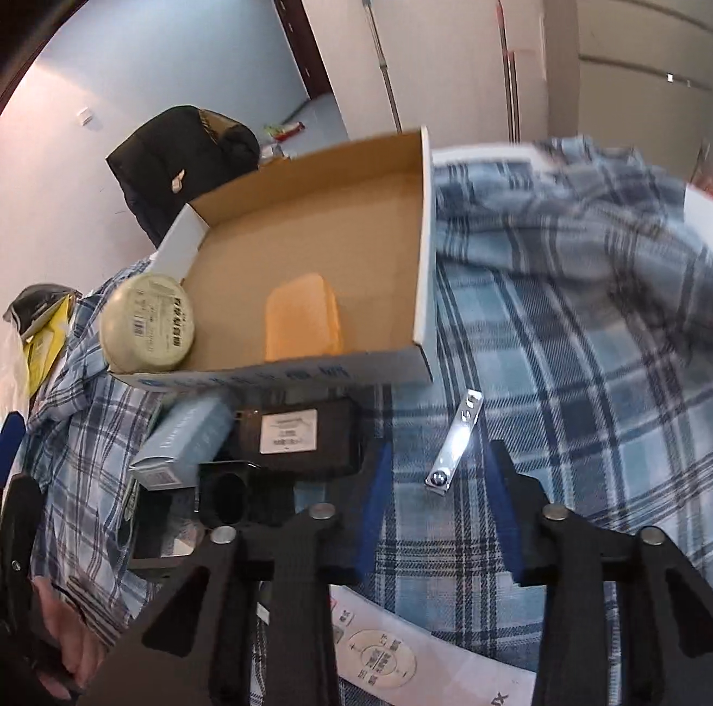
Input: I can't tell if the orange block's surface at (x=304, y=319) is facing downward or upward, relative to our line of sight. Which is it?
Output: Upward.
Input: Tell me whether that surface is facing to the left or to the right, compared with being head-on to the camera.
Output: To the left.
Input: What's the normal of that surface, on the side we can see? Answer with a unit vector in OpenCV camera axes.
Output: x=-0.34, y=-0.45, z=-0.83
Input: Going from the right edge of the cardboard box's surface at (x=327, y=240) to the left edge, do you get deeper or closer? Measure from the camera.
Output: Deeper.
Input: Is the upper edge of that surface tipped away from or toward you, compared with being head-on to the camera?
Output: Away from me.
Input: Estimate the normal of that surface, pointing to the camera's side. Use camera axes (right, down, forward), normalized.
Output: x=-0.35, y=-0.44, z=-0.83
